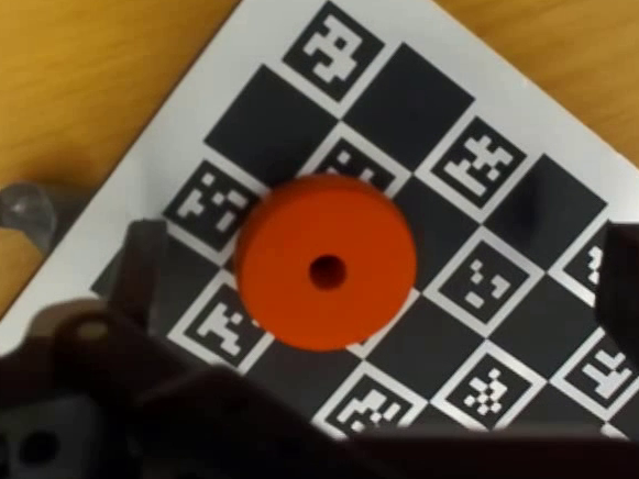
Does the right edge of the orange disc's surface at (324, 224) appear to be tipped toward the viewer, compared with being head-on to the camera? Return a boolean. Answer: False
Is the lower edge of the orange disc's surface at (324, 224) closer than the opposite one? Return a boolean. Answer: False
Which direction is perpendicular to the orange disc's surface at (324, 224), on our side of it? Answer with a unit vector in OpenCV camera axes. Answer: x=0.17, y=0.39, z=-0.90
